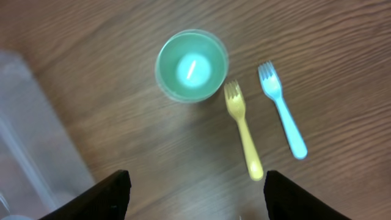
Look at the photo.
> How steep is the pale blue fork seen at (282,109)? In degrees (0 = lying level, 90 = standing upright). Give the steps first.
Ends: upper (262,64); lower (303,158)
Axis, lower to upper (right, down, forward): [-0.44, -0.89, -0.10]
Up: [-0.02, 0.14, -0.99]
Result: 1°
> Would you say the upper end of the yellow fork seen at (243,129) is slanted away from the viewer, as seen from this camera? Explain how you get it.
Ends: upper (229,82); lower (258,180)
Axis, lower to upper (right, down, forward): [-0.31, -0.95, -0.10]
Result: No
